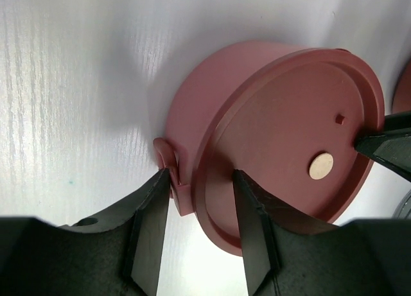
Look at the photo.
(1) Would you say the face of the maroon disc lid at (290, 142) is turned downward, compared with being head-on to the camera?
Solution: Yes
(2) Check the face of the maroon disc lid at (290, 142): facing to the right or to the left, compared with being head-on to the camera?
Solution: To the right
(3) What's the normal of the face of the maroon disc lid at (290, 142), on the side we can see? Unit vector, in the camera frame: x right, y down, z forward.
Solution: [0.39, 0.40, -0.83]
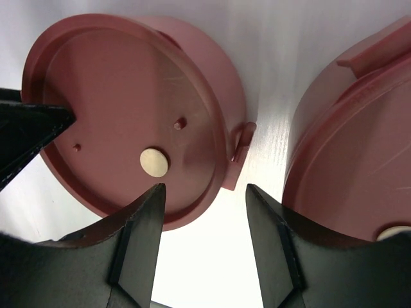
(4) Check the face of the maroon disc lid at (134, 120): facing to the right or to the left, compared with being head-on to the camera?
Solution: To the left
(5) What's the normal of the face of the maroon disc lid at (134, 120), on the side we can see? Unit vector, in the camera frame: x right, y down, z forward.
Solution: [-0.31, 0.44, -0.85]
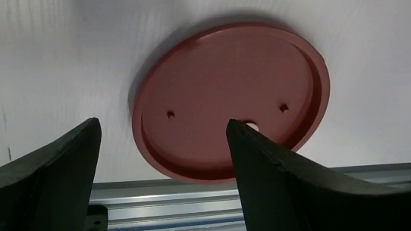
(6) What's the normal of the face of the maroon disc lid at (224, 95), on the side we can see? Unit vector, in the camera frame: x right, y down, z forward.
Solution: [0.25, 0.67, -0.70]
